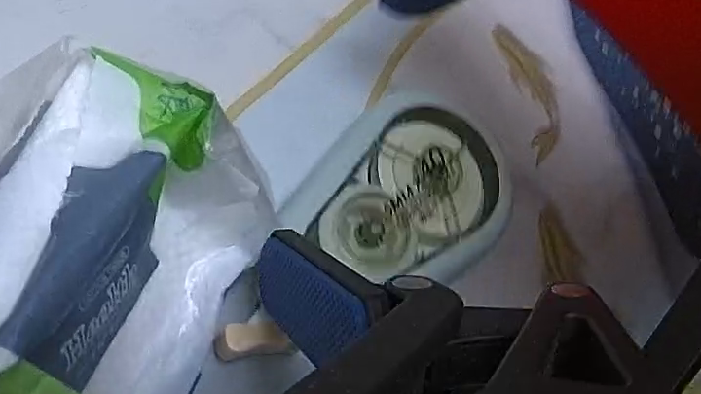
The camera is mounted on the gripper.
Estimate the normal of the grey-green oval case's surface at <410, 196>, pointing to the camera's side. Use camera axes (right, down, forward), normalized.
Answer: (0.37, -0.43, -0.82)
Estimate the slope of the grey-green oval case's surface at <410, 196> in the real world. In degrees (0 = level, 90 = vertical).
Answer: 1°.
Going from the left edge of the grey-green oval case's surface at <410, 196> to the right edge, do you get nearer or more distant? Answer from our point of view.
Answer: More distant.
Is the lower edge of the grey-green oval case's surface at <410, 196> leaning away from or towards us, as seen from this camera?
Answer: Towards.
